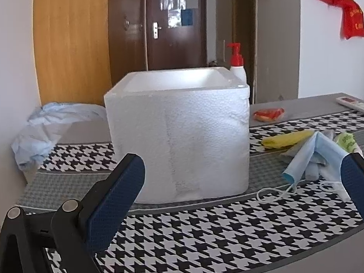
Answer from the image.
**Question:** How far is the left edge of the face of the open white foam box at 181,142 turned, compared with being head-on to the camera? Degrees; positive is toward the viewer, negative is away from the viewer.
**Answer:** 3

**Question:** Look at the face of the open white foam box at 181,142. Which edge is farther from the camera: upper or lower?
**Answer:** lower

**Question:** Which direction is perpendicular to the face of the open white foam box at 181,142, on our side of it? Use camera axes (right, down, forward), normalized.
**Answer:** [0.05, 0.42, -0.90]

